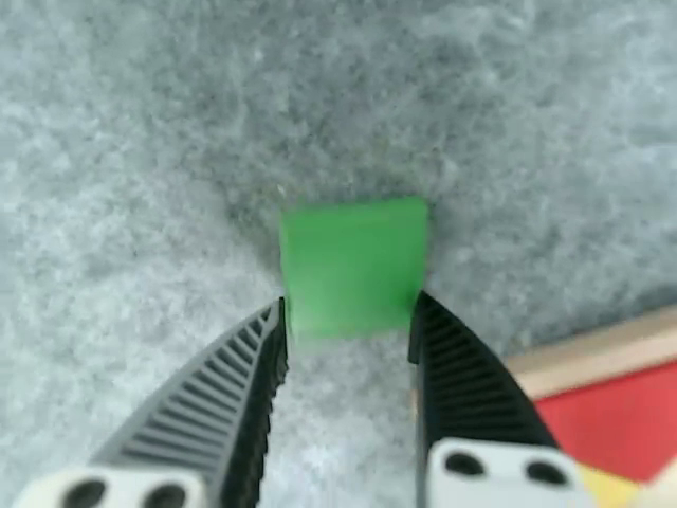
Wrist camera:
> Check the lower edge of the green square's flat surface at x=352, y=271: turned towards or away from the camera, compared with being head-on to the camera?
Away.
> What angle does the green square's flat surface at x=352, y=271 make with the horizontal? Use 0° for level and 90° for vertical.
8 degrees.
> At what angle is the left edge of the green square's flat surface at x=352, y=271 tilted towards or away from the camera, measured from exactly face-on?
8 degrees towards.
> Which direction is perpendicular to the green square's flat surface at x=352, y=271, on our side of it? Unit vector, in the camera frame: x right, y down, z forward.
[0.10, 0.37, -0.92]
